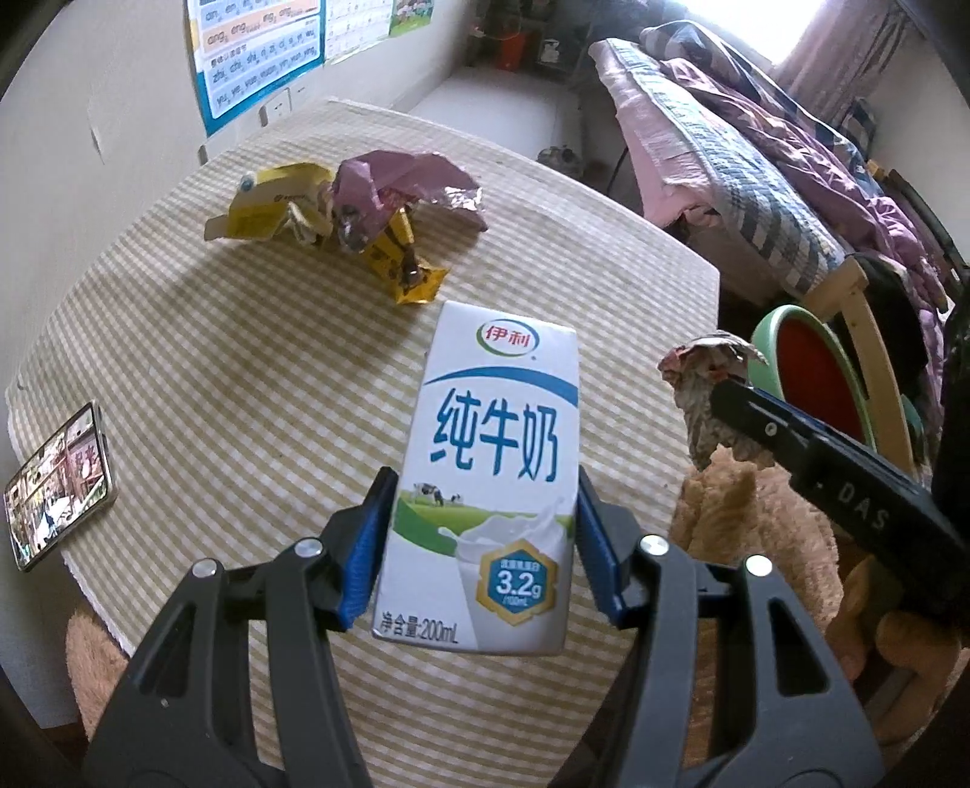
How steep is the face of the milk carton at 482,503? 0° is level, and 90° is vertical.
4 degrees
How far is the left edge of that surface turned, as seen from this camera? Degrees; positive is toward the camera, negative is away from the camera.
10
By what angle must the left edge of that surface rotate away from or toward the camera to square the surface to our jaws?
turn it 9 degrees away from the camera
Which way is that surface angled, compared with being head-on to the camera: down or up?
up
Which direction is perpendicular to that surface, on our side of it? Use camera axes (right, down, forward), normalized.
x=0.17, y=-0.46, z=-0.87
